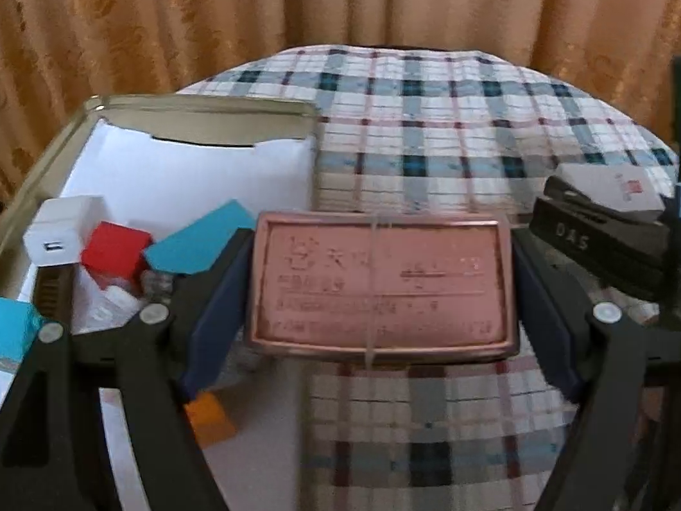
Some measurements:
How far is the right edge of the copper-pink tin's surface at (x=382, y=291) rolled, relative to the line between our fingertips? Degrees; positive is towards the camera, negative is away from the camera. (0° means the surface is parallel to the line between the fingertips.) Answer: 3
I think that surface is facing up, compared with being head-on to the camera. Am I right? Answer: yes
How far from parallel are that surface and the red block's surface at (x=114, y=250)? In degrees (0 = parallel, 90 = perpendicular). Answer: 15°
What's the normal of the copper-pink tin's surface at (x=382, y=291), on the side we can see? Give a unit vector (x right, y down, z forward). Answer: x=-0.12, y=-0.35, z=-0.93
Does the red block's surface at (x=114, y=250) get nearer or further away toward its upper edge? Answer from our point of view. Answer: further away
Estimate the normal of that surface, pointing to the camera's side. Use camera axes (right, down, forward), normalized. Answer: x=0.02, y=-0.54, z=-0.84
